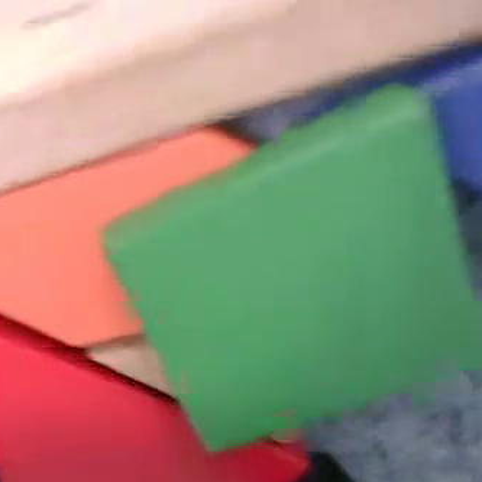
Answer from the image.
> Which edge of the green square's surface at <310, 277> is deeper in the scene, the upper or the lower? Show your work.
Normal (right, down, forward): [0.14, 0.36, -0.92]
Result: Lower.
